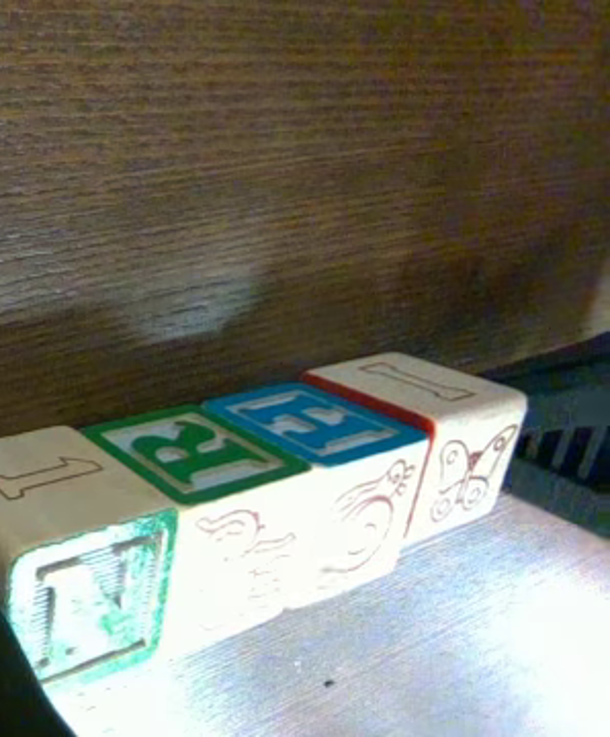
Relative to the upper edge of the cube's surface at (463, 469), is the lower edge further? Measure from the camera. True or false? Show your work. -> Normal (right, down, forward): x=0.76, y=0.32, z=-0.57
Result: true
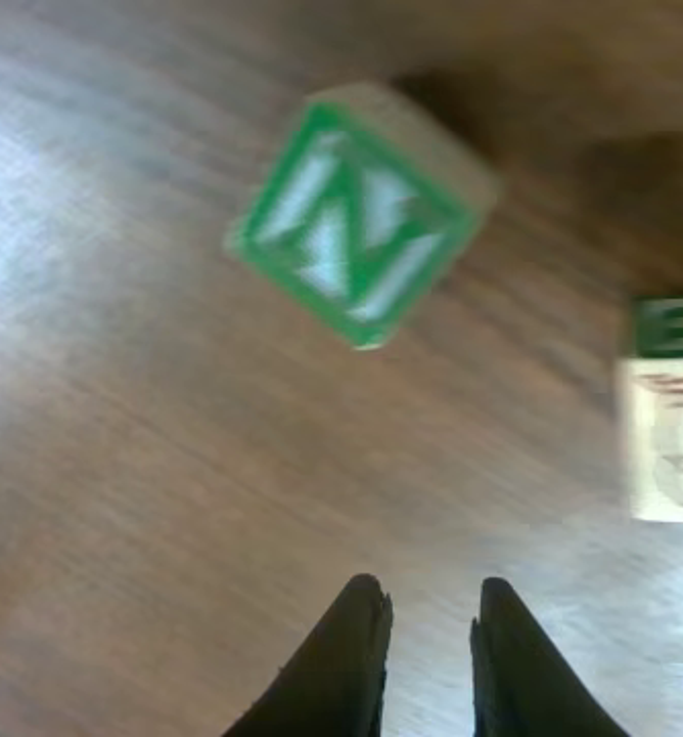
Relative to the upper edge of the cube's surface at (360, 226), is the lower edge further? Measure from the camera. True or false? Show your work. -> Normal (right, down, forward): x=-0.30, y=0.42, z=-0.86
Result: true
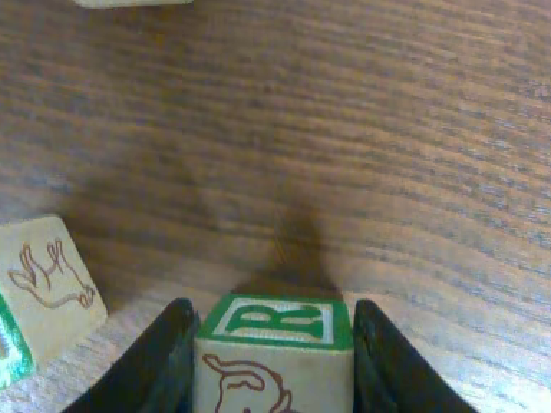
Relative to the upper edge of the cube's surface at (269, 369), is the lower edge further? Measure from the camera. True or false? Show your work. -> Normal (right, down, forward): x=-0.05, y=0.09, z=-0.99
Result: true
